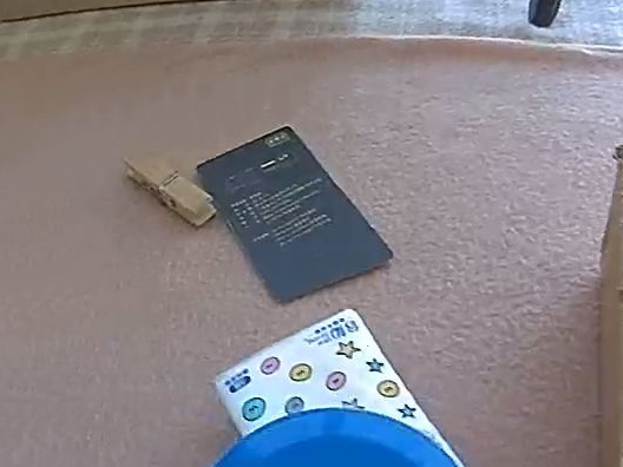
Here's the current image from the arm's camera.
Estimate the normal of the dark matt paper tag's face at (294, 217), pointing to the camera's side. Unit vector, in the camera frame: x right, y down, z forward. [-0.18, -0.63, -0.76]
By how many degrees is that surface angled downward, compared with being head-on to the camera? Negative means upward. -41
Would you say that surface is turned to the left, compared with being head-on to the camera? Yes
